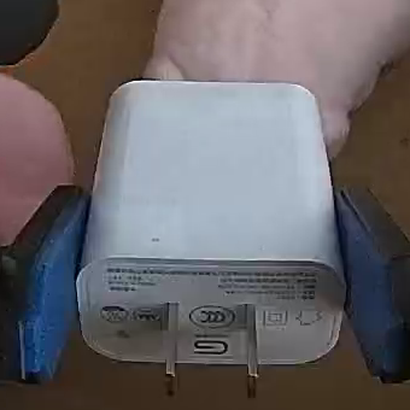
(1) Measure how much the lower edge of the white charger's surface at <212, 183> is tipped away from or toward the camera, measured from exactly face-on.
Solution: toward by 45°
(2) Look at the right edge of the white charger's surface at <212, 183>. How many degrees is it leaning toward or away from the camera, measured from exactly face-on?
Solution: 0°
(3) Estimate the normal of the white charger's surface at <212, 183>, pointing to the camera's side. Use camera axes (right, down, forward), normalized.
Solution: [0.00, -0.70, -0.72]
